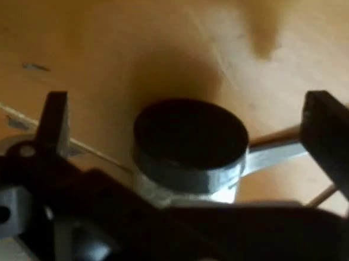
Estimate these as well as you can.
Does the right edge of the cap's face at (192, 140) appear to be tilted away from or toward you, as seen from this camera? away from me
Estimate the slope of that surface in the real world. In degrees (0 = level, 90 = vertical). 83 deg
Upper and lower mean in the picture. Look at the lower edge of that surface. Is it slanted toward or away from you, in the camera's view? toward me
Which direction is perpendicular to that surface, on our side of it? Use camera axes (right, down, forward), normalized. x=0.08, y=-0.68, z=-0.73
